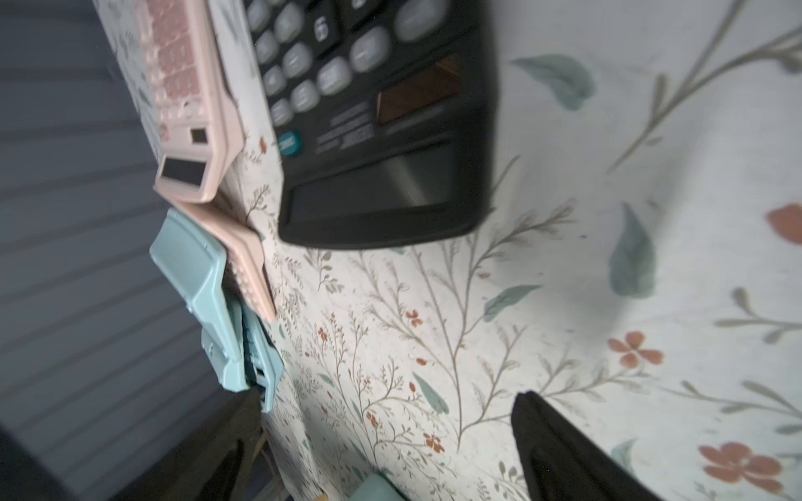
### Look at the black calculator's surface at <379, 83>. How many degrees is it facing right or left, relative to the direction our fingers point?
40° left

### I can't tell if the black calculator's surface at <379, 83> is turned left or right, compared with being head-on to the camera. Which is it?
Left

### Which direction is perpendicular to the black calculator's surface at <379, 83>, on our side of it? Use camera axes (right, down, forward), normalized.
(-0.62, 0.29, -0.73)

